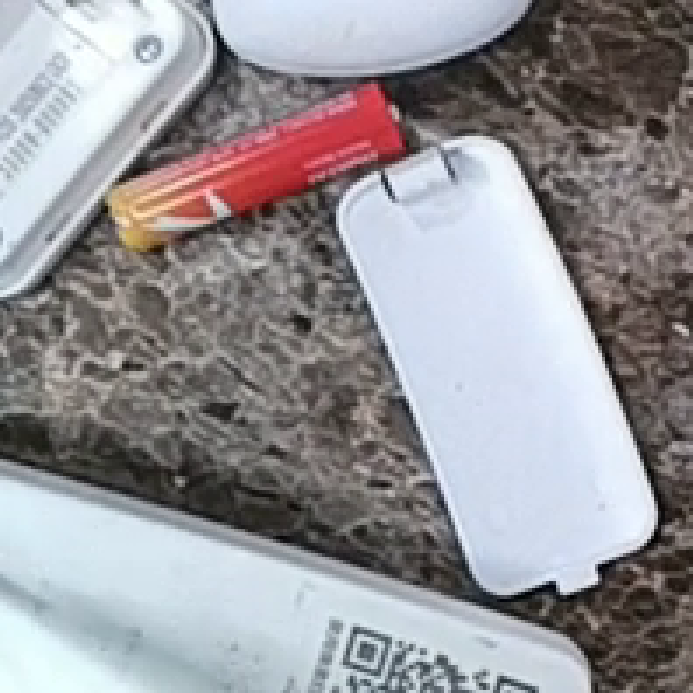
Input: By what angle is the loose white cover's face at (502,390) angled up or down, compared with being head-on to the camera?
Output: 1 degree up
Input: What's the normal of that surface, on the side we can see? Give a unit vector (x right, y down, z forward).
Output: (-0.13, -0.05, -0.99)
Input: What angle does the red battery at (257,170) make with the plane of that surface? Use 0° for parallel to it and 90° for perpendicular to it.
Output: 1 degree
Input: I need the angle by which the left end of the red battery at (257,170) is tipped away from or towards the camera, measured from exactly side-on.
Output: 6 degrees away from the camera
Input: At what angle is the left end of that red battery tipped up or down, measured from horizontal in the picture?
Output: 21 degrees down
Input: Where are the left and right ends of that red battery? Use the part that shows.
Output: (115,227) and (399,116)
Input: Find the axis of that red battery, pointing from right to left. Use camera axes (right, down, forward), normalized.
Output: (-0.94, 0.33, 0.09)
